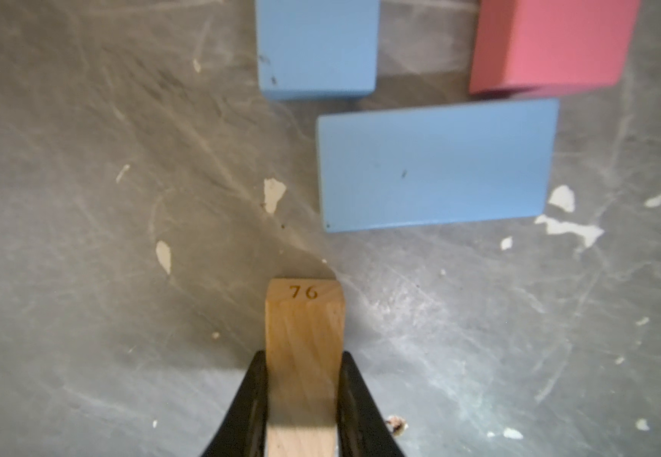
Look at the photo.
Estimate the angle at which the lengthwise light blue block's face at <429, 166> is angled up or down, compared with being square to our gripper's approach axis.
up by 11°
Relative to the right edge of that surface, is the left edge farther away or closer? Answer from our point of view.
closer
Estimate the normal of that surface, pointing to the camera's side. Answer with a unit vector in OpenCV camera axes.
(0.11, 0.29, -0.95)
